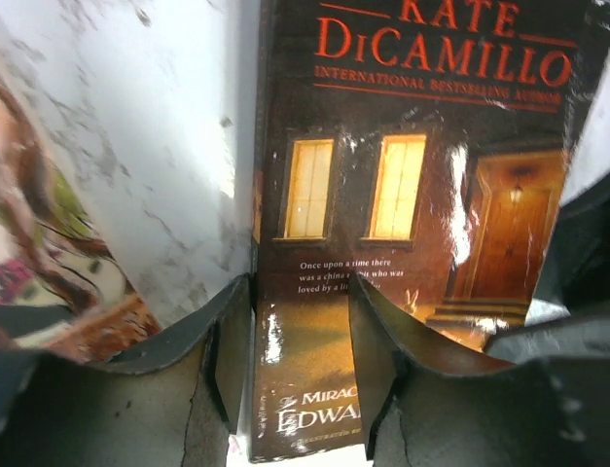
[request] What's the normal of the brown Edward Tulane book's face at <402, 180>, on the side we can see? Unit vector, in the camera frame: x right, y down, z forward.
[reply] (0.25, 0.32, -0.91)
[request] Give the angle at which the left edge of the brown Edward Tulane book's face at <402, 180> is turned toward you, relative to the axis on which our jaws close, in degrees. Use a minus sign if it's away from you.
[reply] 15
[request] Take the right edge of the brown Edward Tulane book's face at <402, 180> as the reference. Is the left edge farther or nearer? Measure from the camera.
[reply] Nearer
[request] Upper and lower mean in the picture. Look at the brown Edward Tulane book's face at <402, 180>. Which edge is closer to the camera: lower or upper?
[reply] Upper
